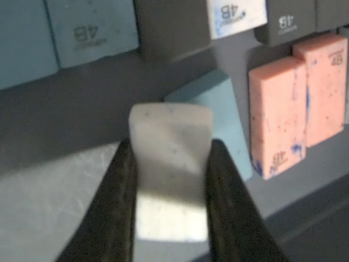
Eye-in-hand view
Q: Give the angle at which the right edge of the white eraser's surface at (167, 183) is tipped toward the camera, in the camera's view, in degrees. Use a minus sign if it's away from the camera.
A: 3
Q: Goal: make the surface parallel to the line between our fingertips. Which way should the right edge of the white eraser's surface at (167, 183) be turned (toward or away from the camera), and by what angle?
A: turn it 3 degrees away from the camera
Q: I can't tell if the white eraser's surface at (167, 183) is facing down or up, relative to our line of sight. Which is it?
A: down
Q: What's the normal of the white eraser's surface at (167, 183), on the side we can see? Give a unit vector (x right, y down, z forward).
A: [-0.02, 0.55, -0.84]
